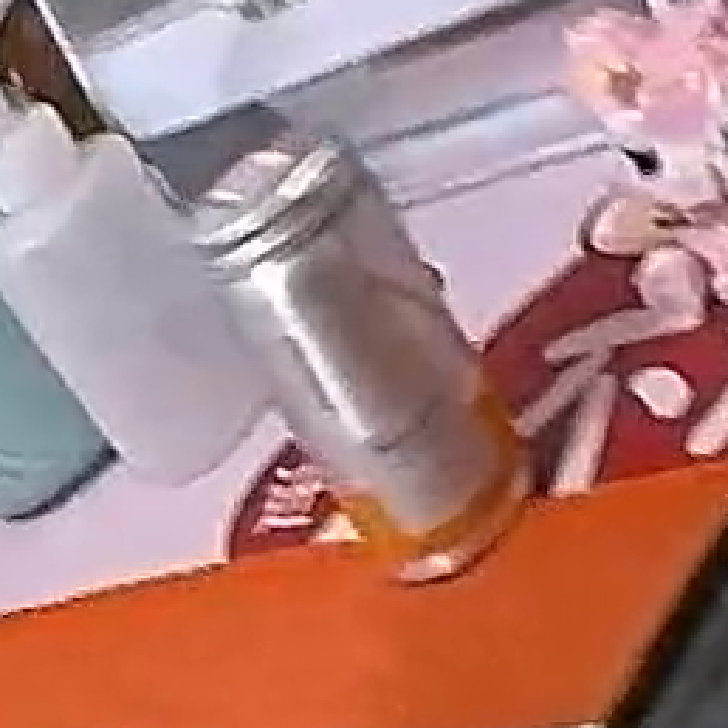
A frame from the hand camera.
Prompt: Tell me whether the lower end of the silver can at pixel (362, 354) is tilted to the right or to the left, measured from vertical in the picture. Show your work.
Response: Ends: lower (481, 554); upper (254, 148)
Result: To the right.

